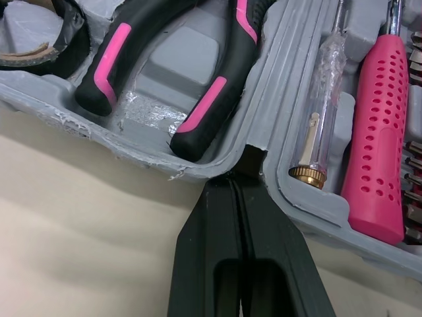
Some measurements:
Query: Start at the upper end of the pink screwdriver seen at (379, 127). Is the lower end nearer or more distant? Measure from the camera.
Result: Nearer
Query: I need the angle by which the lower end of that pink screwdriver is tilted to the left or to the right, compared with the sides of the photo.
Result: Left by 6 degrees
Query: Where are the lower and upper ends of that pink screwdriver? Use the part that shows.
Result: (366, 239) and (392, 0)
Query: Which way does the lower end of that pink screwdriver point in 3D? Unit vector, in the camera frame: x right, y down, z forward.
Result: [-0.32, 0.88, -0.36]
